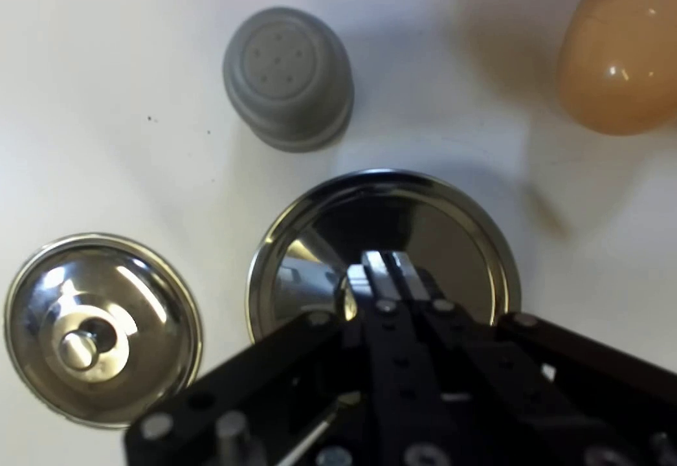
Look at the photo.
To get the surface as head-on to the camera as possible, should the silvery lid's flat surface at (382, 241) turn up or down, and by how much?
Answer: Turn it 9 degrees up.
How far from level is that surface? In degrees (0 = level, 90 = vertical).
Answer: 4 degrees.
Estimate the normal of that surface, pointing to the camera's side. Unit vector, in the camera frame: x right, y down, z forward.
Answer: [-0.04, 0.14, -0.99]
